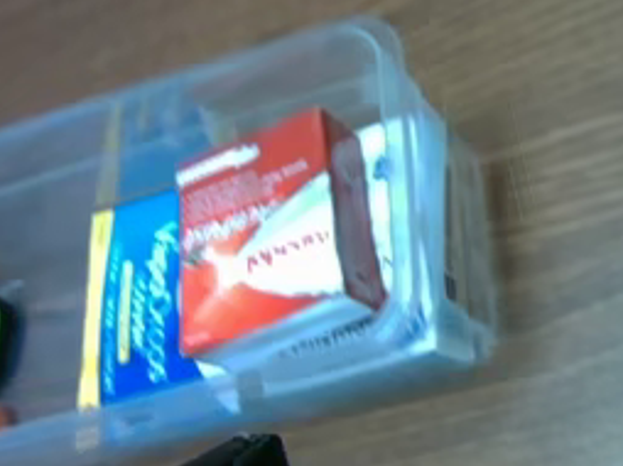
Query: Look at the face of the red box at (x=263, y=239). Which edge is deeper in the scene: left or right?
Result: left
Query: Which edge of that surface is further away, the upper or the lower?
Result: upper
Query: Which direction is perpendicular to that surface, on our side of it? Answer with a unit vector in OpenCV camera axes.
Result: [-0.55, -0.36, -0.75]
